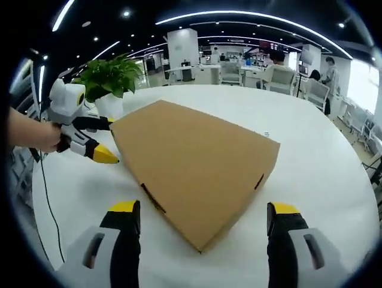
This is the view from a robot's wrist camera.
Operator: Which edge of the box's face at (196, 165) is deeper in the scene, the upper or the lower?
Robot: upper
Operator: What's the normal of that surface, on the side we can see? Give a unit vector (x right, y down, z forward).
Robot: [-0.12, -0.78, -0.61]
